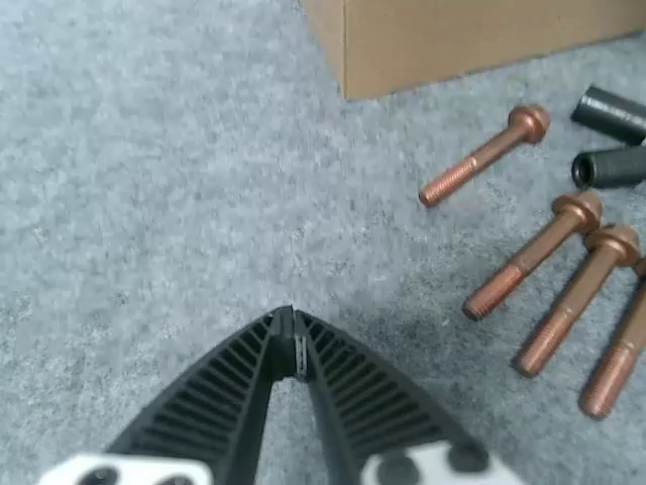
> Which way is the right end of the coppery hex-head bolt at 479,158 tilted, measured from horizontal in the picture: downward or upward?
Up.
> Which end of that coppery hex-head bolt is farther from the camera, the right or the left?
Right.
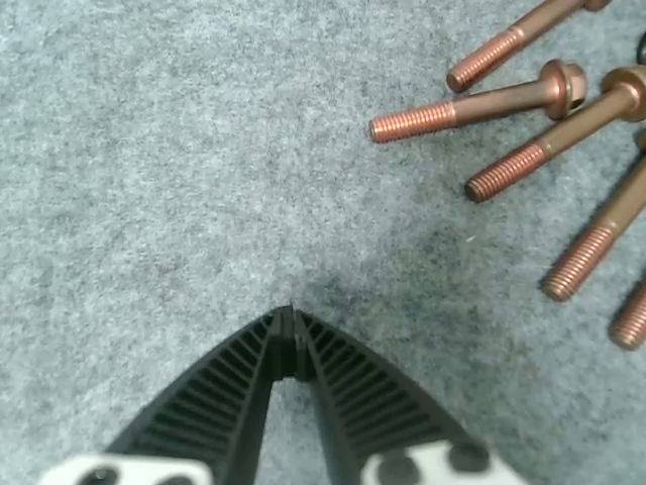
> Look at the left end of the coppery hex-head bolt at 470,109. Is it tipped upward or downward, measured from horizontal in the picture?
Down.
